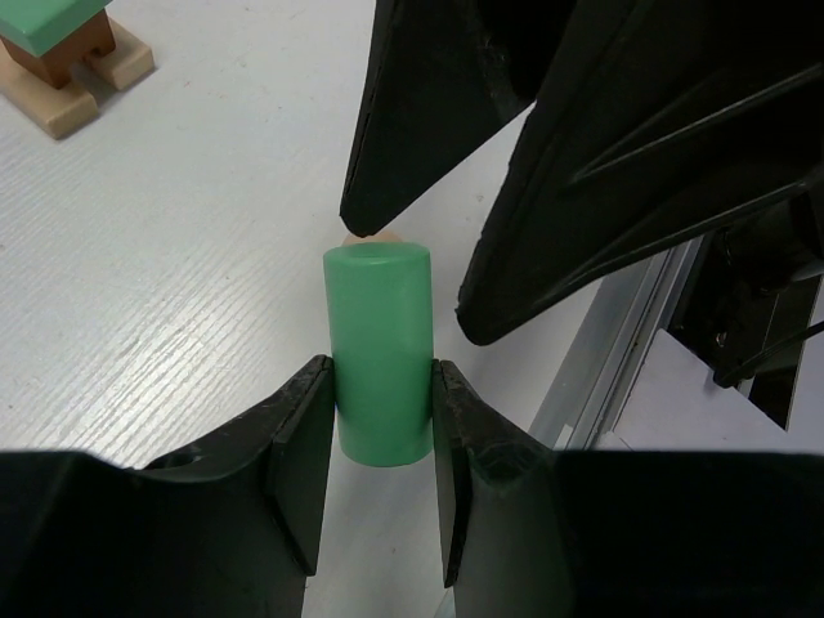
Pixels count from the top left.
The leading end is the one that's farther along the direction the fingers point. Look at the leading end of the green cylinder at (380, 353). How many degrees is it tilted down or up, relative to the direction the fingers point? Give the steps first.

Ends: upper (373, 242); lower (387, 466)
Axis, lower to upper (right, down, forward): x=-0.04, y=-0.96, z=-0.27
Fingers: x=0.00, y=-0.77, z=0.64
Result: up by 55 degrees

